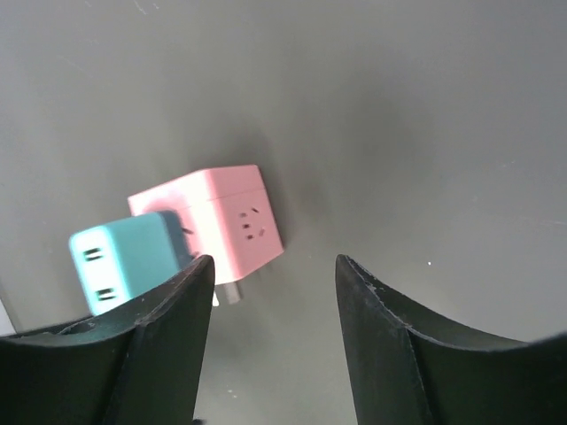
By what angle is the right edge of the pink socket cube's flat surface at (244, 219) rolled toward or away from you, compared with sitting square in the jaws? 58 deg away from me
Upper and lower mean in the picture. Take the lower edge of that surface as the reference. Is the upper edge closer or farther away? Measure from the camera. farther away
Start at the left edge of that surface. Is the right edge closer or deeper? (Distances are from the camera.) deeper
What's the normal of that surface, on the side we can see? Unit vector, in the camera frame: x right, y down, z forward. (0.86, -0.22, -0.46)
